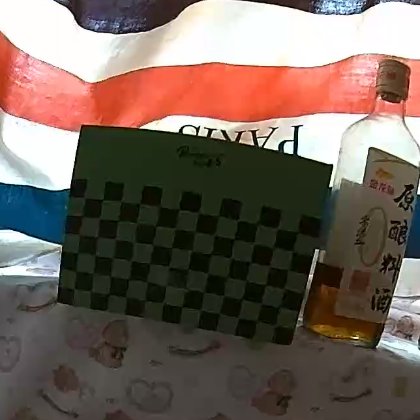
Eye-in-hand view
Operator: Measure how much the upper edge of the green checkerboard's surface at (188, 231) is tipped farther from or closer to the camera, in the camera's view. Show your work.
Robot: Normal (right, down, forward): [-0.04, 0.00, -1.00]
Result: closer by 3 degrees
